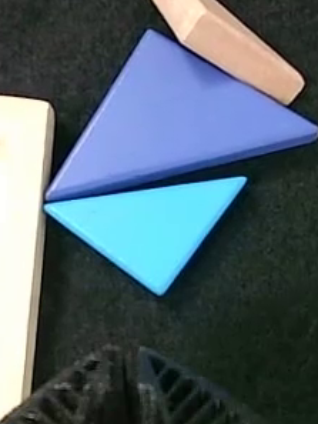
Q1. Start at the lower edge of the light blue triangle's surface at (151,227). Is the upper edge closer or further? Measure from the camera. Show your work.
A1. Normal (right, down, forward): [0.00, -0.18, -0.98]
Result: further

